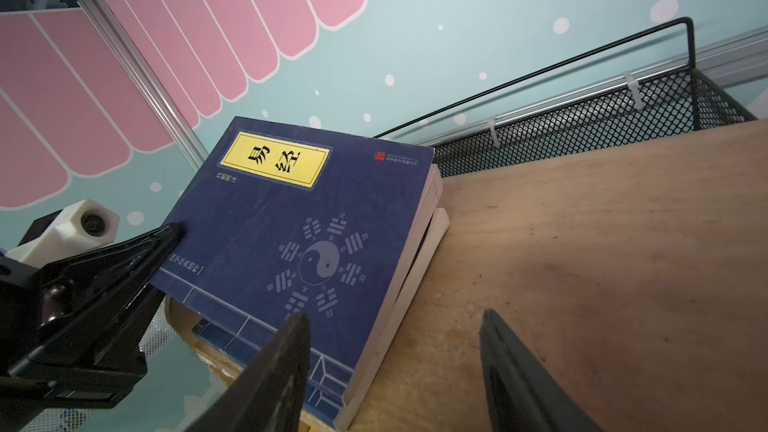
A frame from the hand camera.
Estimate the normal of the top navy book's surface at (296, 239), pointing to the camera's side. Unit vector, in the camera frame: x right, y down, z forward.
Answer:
[-0.31, -0.35, -0.88]
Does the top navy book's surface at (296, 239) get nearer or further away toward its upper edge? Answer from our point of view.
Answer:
further away
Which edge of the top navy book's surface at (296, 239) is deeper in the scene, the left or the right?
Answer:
the left edge
